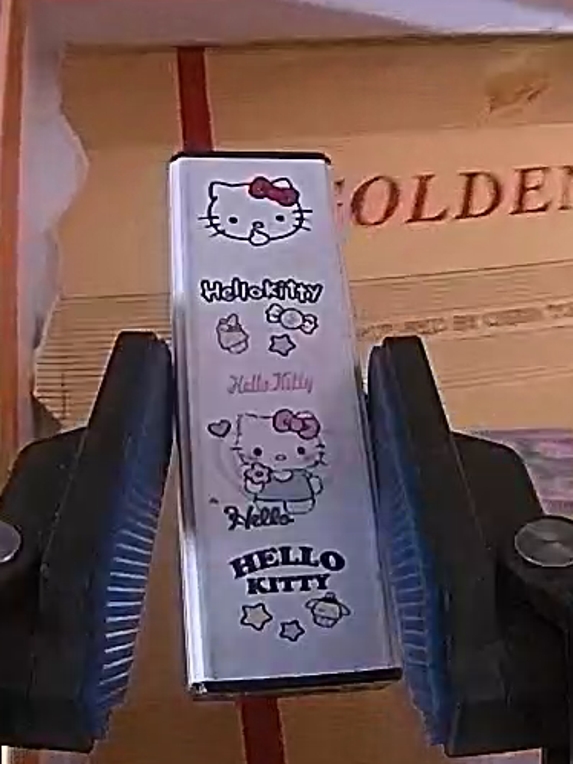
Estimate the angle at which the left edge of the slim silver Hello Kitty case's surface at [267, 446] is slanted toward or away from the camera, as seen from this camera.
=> 4 deg toward the camera.
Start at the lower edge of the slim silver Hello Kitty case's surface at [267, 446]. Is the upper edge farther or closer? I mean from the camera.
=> Farther.
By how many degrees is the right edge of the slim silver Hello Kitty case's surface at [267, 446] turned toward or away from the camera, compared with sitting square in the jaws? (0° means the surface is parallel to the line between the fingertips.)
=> 4 deg away from the camera.
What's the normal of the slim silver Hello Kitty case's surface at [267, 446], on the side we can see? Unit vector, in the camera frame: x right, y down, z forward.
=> x=0.09, y=-0.38, z=-0.92
